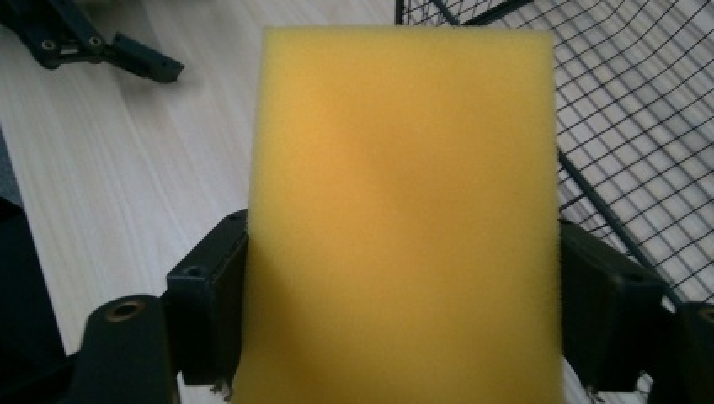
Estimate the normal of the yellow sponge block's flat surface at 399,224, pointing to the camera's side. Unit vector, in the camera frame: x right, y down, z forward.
x=-0.03, y=-0.06, z=-1.00
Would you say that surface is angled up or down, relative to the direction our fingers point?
Up.
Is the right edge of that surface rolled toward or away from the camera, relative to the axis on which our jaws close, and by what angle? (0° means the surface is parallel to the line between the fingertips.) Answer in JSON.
{"direction": "toward", "degrees": 2}
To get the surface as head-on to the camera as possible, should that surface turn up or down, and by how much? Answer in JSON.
{"turn": "none", "degrees": 0}
